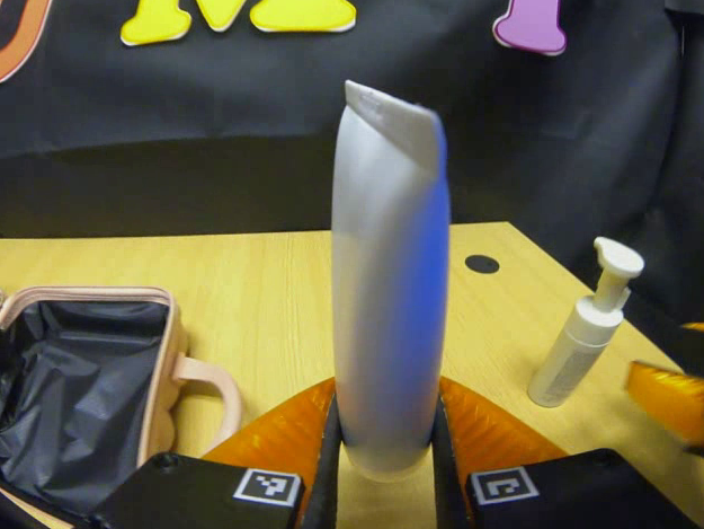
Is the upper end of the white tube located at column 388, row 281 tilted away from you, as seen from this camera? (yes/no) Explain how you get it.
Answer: Ends: upper column 392, row 81; lower column 384, row 479
Axis, lower to upper (right, down, forward): (-0.01, -0.95, -0.31)
Result: no
